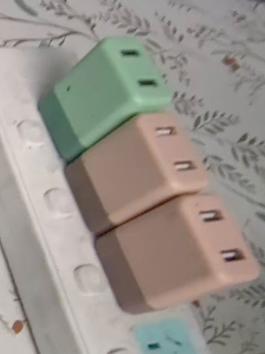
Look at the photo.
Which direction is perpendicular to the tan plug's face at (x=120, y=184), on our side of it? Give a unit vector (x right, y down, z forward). [-0.60, 0.03, -0.80]
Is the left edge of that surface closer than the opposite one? no
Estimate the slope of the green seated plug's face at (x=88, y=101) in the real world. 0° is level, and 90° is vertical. 89 degrees
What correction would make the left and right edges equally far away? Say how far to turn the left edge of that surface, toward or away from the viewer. turn it toward the viewer by 42 degrees
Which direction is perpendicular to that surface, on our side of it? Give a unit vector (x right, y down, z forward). [-0.61, 0.03, -0.79]
